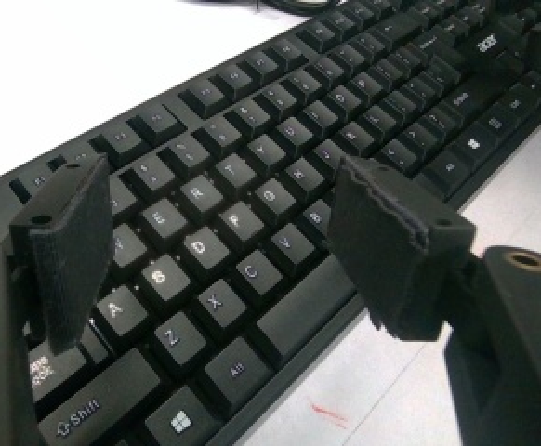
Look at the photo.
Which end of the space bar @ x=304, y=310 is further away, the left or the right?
right

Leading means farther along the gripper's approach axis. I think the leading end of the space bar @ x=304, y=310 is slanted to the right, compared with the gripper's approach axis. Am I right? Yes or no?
yes

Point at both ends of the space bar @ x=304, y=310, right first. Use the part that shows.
x=348, y=268 and x=261, y=352

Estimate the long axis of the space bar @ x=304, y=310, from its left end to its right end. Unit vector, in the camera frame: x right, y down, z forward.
[0.66, -0.52, 0.55]

